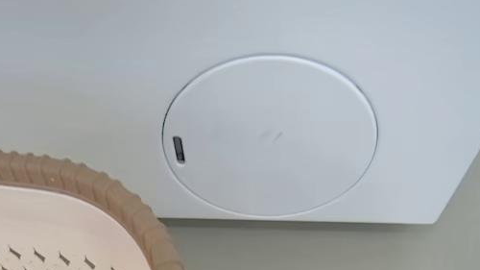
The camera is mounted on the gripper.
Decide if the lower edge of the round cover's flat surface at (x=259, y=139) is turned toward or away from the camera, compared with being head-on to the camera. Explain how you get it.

Normal (right, down, forward): (-0.06, 0.62, -0.78)
Result: away

